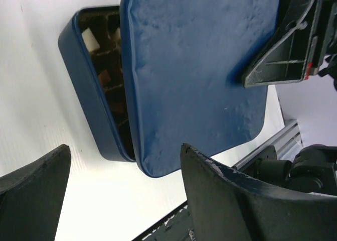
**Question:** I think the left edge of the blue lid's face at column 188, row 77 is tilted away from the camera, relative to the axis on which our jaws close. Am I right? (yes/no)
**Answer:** No.

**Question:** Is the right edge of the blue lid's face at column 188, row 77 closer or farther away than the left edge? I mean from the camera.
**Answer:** Farther away.

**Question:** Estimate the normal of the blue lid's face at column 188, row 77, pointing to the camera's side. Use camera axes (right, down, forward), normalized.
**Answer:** (0.57, 0.23, -0.78)

